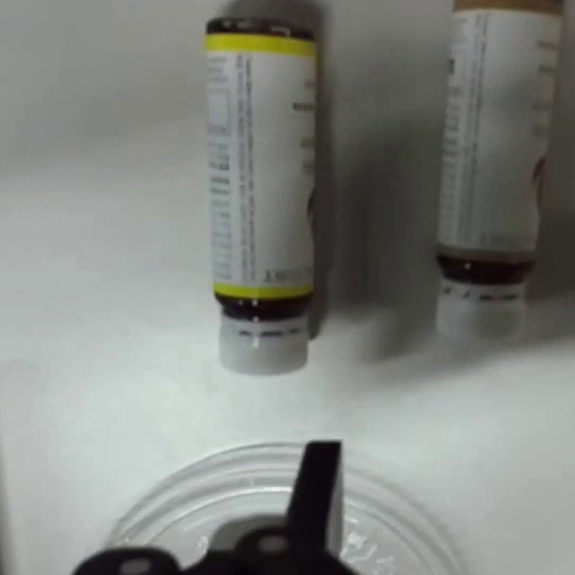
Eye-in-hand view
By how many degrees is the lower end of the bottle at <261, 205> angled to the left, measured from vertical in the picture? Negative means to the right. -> -2
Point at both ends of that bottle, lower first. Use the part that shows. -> <268, 373> and <253, 18>
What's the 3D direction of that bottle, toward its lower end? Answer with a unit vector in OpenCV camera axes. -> [0.02, 0.97, 0.23]
